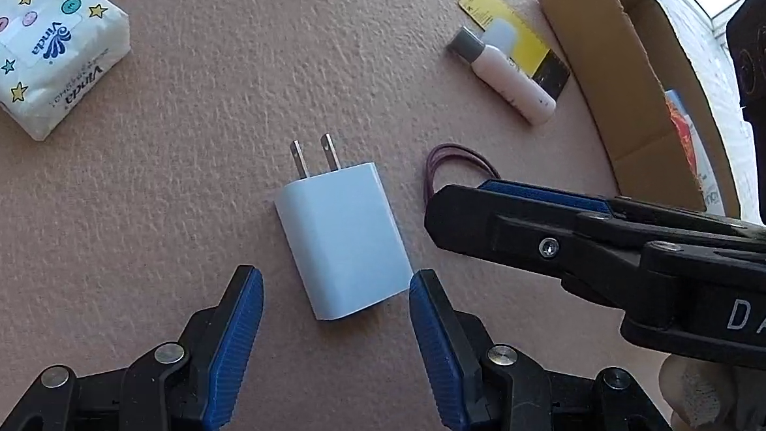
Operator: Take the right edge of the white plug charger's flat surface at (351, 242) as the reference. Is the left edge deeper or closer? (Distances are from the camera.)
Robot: closer
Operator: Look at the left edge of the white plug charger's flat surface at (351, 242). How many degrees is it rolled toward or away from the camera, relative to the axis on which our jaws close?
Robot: toward the camera by 20°
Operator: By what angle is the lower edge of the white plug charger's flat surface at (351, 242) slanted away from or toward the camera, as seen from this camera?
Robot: toward the camera by 3°
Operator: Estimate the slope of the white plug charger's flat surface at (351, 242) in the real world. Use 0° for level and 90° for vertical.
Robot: 7°
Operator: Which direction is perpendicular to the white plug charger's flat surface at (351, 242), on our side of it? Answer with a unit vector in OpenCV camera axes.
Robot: (0.45, -0.12, -0.88)
